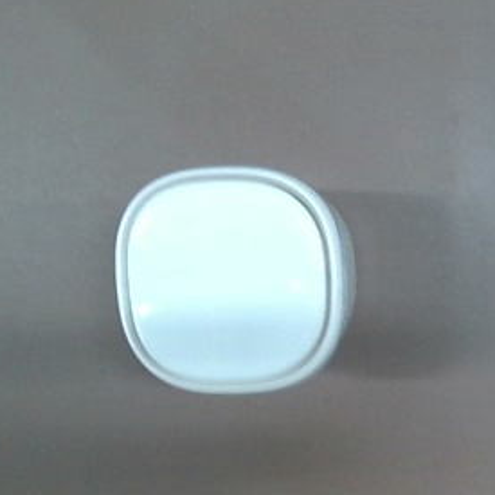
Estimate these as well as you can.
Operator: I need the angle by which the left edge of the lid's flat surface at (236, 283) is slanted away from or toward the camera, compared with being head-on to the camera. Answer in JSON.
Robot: {"direction": "away", "degrees": 16}
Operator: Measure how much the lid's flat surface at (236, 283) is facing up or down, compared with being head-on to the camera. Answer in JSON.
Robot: {"direction": "down", "degrees": 4}
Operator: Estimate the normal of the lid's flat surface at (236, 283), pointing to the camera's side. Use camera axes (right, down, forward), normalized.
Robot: [-0.26, 0.01, -0.97]
